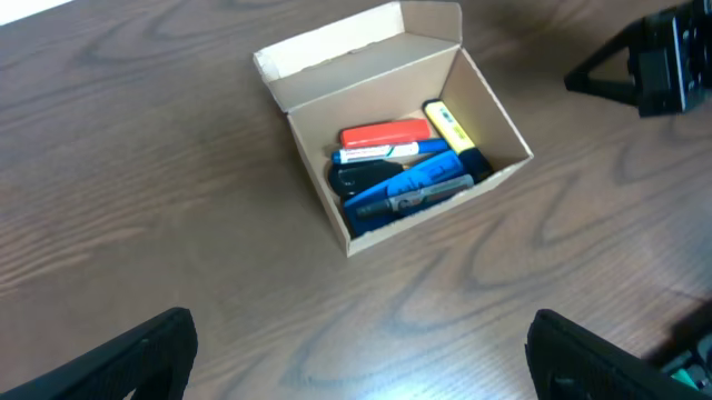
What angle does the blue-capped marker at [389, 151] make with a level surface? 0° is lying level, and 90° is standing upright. 11 deg
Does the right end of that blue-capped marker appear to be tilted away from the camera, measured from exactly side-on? yes
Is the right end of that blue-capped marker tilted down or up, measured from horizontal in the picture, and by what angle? up by 7 deg
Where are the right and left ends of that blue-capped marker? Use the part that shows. [448, 144] and [331, 158]
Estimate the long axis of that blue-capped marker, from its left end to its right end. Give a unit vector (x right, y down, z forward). x=0.95, y=-0.15, z=0.27
